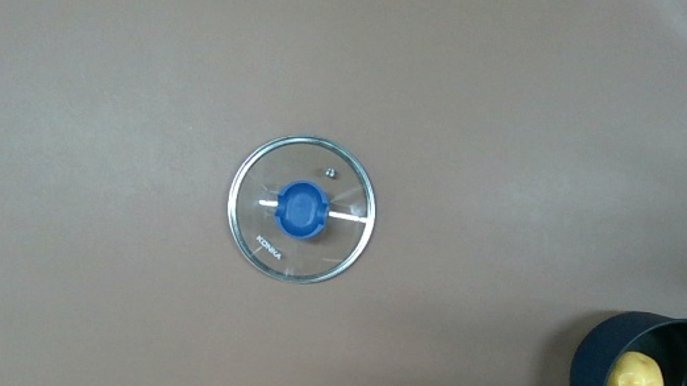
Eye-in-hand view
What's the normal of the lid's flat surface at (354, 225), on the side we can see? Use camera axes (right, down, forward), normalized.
x=0.09, y=-0.07, z=-0.99
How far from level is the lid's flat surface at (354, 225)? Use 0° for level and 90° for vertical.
0 deg.
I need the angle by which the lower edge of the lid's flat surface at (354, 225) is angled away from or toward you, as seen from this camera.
0 deg.
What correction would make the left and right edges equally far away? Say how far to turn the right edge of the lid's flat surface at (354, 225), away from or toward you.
Turn it toward me by 6 deg.
